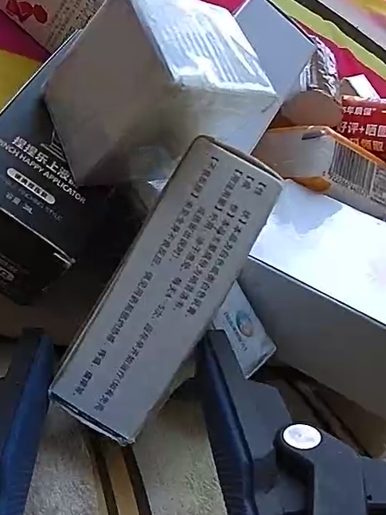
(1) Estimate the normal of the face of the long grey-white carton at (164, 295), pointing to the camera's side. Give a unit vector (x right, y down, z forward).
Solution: [0.03, 0.01, -1.00]
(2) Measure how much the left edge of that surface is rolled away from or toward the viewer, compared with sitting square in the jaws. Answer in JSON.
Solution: {"direction": "away", "degrees": 7}
